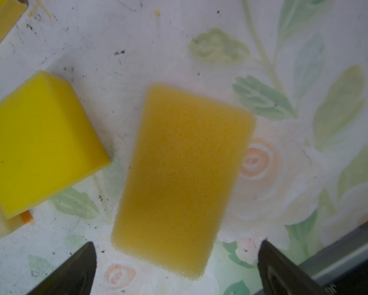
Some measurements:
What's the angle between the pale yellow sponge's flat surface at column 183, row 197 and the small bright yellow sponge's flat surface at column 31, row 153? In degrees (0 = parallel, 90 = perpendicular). 1 degree.
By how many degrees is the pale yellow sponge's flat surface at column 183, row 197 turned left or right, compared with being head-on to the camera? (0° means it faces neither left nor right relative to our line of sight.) Left by 6 degrees.
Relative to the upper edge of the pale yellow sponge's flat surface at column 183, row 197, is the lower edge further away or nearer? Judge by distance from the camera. Further away.
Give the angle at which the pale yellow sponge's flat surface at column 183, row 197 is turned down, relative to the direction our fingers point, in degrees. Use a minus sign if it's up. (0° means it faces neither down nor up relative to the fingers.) -18
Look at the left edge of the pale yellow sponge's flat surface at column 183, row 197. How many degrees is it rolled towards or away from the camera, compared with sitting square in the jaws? Away from the camera by 8 degrees.
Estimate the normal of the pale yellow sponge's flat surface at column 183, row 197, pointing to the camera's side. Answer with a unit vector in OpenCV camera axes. (-0.09, 0.10, -0.99)
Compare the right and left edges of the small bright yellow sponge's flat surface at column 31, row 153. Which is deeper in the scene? The left edge.
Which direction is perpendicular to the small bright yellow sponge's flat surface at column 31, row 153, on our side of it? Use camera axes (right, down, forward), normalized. (-0.09, 0.12, -0.99)
